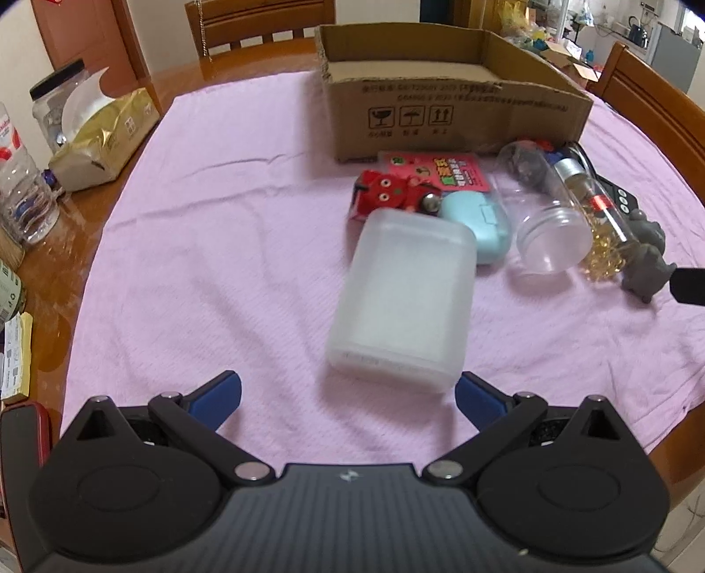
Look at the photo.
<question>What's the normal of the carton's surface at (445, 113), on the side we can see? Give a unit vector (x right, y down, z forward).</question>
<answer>(0.14, 0.83, -0.53)</answer>
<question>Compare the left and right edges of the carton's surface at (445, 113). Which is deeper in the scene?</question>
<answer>The right edge</answer>
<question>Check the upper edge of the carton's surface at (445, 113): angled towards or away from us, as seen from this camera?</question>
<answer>Towards us</answer>
